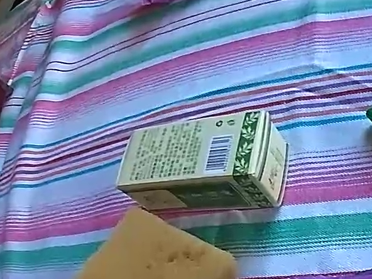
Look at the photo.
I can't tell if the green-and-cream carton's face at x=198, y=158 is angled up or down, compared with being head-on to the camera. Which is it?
up
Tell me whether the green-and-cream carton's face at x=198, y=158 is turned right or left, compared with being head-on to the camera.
left
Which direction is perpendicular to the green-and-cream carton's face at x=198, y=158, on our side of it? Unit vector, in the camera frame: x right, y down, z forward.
[-0.51, -0.49, -0.70]
